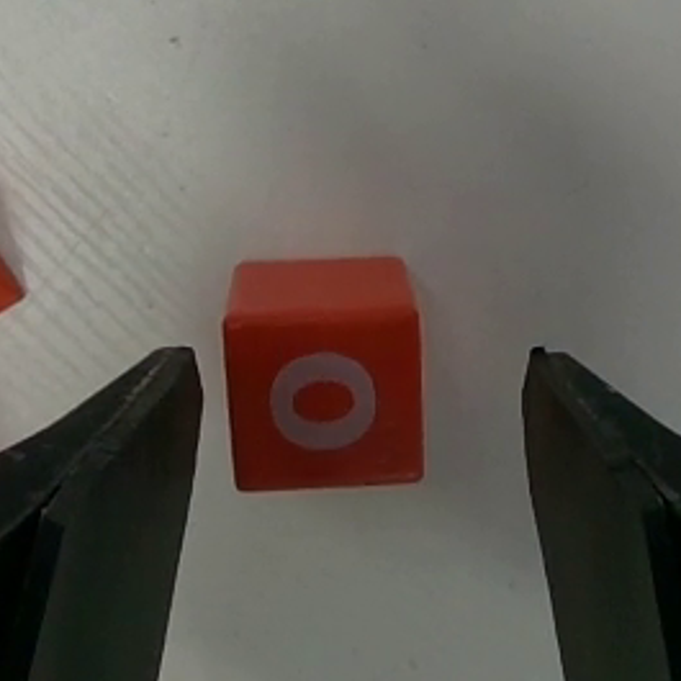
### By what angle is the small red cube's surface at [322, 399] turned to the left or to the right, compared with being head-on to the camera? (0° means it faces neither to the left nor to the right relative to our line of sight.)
Right by 1 degree

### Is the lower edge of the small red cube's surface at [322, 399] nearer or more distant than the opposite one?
More distant

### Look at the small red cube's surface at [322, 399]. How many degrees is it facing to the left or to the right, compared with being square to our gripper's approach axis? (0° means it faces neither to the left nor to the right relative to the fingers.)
Right by 4 degrees

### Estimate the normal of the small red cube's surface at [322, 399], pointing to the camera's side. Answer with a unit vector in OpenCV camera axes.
(0.03, 0.36, -0.93)

